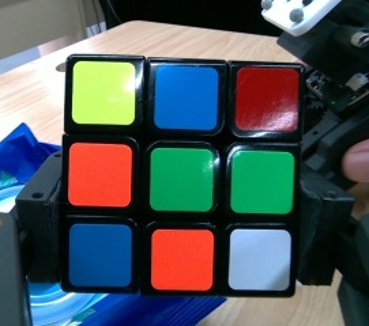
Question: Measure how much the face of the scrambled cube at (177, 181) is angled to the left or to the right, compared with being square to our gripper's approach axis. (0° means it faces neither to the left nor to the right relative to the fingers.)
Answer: to the left by 3°

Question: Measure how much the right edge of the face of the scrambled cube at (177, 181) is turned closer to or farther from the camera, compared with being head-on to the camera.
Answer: farther from the camera by 5°

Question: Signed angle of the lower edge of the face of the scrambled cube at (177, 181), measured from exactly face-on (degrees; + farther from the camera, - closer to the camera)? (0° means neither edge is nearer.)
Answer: 5

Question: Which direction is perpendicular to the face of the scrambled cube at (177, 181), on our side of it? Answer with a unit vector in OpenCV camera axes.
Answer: (0.11, 0.03, -0.99)

